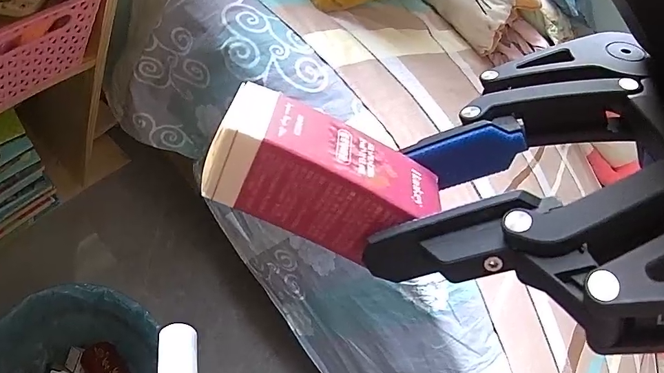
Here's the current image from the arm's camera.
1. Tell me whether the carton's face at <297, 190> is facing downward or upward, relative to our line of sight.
Down.
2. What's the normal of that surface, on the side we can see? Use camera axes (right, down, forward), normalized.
(-0.05, 0.53, -0.85)
